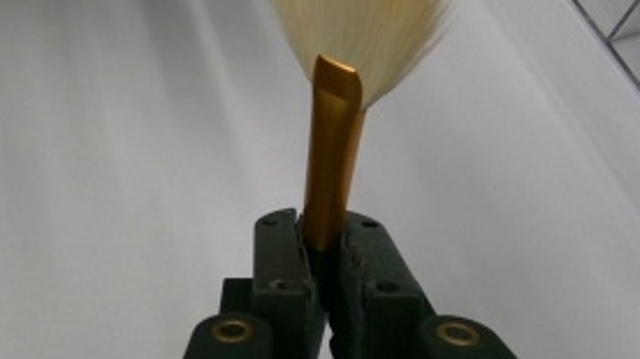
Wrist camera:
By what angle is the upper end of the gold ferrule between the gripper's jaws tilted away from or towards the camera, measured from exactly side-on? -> towards by 22 degrees
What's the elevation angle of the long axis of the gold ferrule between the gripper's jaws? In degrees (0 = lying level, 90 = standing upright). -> 50 degrees
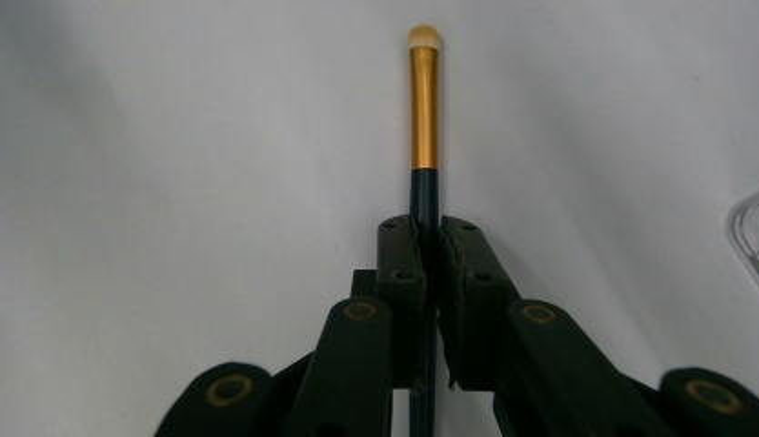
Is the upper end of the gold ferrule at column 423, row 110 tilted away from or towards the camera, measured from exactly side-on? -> away
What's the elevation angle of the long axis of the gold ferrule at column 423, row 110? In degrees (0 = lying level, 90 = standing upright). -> 1 degree
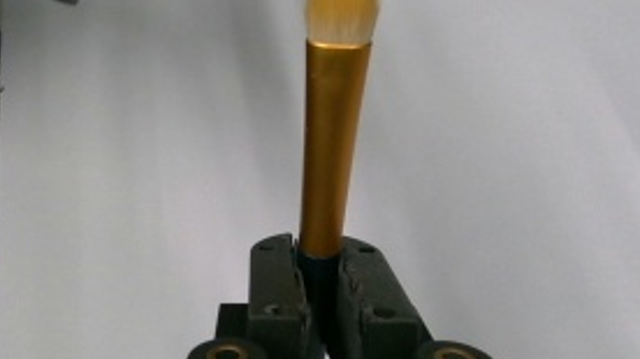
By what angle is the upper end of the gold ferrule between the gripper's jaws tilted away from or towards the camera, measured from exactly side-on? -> towards by 34 degrees
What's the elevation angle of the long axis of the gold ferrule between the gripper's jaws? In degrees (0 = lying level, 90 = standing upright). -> 65 degrees
